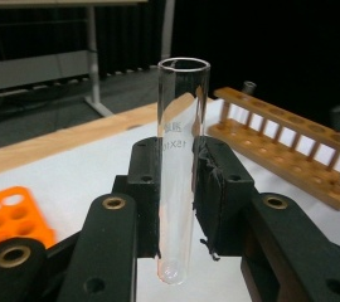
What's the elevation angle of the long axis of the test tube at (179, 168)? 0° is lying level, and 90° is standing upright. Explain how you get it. Ends: upper (185, 58); lower (171, 284)
Axis, lower to upper (right, down, forward): [0.04, -0.90, -0.43]
Up: [0.09, -0.83, -0.55]
Result: 82 degrees.
